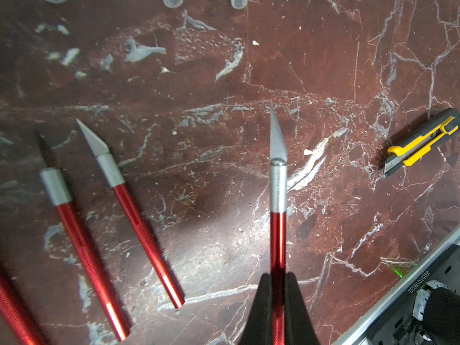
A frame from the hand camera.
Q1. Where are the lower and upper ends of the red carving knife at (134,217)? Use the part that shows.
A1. (181,306) and (84,118)

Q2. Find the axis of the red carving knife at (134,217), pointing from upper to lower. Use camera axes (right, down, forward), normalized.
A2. (0.38, 0.92, 0.12)

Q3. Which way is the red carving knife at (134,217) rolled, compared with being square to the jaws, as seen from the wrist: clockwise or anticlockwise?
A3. Anticlockwise

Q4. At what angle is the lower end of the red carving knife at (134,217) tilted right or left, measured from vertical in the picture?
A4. 27° right

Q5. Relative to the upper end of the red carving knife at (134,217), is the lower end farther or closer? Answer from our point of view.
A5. Farther

